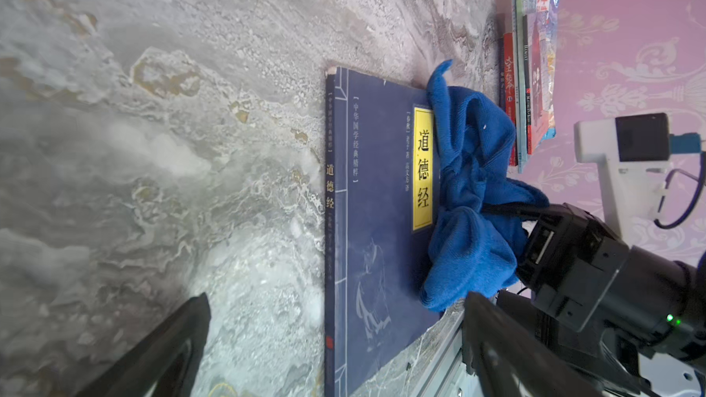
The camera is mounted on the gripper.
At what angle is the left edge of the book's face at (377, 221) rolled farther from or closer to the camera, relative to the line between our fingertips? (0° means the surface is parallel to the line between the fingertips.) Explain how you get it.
Normal (right, down, forward): (0.74, 0.12, -0.66)
Line between the fingertips: (1.00, -0.01, 0.06)
Result: Closer by 44°.

